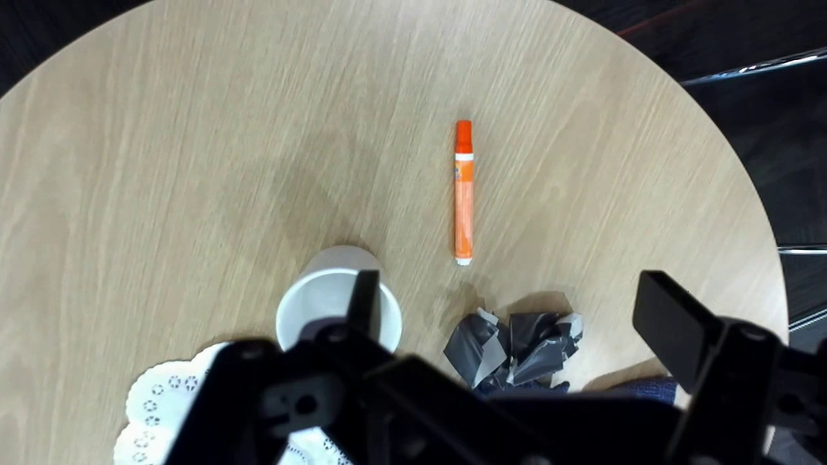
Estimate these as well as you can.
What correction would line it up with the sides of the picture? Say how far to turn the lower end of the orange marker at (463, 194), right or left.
0°
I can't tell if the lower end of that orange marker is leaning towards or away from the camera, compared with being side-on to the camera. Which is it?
Away from the camera
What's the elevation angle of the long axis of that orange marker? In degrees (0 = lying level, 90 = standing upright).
1°
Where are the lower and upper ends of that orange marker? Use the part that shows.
(463, 265) and (464, 120)
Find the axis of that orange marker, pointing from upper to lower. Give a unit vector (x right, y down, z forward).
[0.03, 0.95, 0.30]
